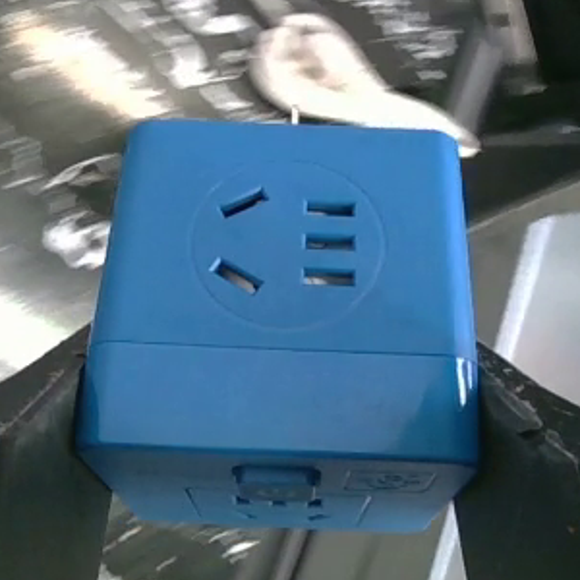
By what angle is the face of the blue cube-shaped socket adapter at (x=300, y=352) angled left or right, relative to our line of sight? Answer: Right by 2 degrees.
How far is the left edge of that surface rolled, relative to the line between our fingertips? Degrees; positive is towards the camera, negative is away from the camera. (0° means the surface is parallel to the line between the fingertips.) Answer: 1
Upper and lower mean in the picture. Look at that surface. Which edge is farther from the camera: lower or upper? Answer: Upper.
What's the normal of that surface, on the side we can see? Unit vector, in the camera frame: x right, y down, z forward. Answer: (0.02, -0.42, -0.91)
